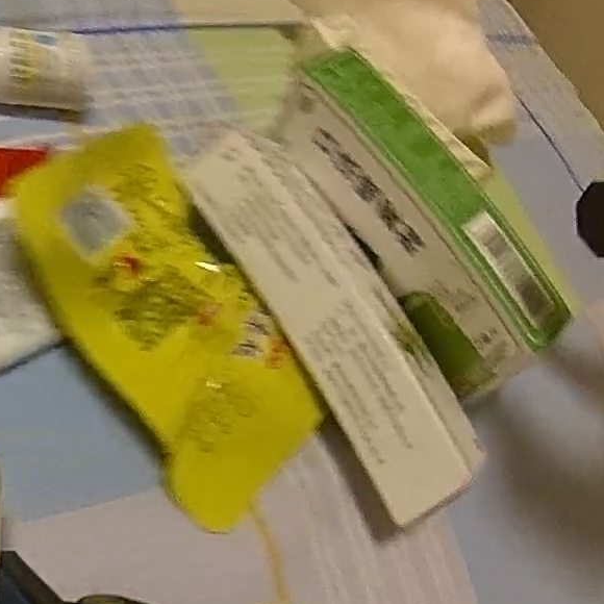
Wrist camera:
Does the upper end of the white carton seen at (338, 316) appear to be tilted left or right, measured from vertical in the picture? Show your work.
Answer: Ends: upper (216, 140); lower (441, 504)
Result: Left
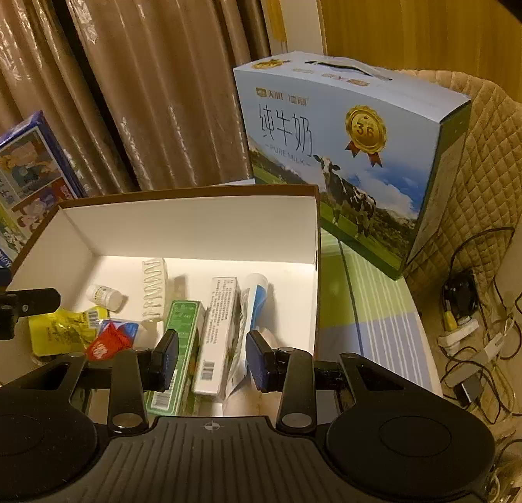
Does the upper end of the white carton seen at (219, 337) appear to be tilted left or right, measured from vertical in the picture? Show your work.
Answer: Ends: upper (230, 276); lower (208, 399)
Result: Right
